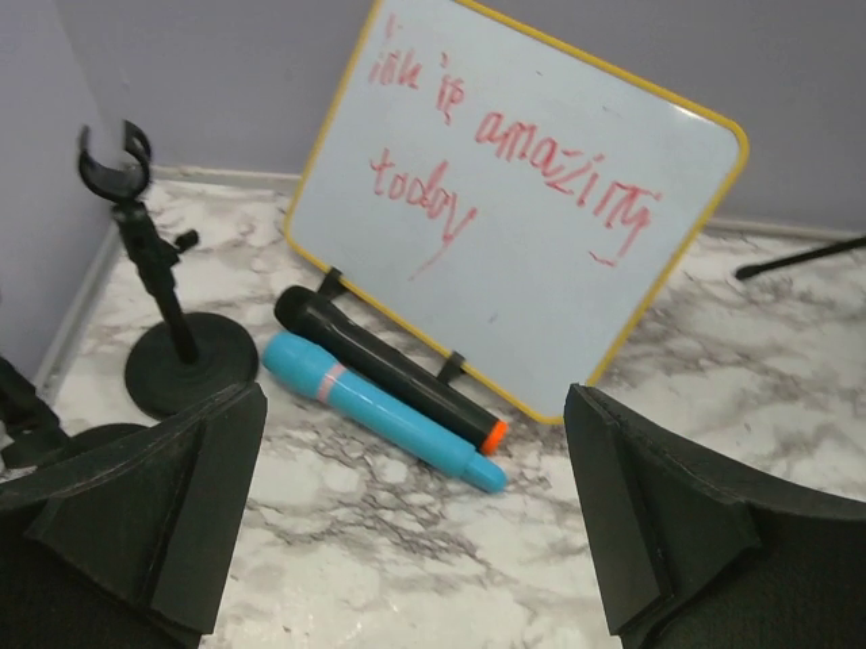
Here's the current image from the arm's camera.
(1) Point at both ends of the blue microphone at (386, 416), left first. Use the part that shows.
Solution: (266, 345) and (505, 485)
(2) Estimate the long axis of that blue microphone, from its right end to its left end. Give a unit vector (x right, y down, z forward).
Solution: x=-0.87, y=-0.48, z=0.13
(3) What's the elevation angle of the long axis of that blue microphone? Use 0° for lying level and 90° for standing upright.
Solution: 4°
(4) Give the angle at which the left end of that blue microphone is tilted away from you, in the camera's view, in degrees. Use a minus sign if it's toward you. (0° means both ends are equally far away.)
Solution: 7
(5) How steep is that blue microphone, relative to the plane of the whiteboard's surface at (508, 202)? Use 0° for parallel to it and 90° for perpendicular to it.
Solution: 11°
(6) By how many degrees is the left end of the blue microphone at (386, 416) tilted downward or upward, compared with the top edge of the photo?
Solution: 30° up
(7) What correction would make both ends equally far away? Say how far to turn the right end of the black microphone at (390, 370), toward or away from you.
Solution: turn it 12° away from me
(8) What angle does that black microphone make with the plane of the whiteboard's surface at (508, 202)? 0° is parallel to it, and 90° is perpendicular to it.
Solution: 7°
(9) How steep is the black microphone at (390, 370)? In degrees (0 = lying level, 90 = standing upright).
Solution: 4°
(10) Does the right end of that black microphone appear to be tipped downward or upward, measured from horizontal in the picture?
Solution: down
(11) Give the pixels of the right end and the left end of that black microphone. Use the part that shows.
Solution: (499, 443) and (280, 295)
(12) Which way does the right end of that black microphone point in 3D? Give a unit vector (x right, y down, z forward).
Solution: x=0.83, y=0.53, z=-0.18
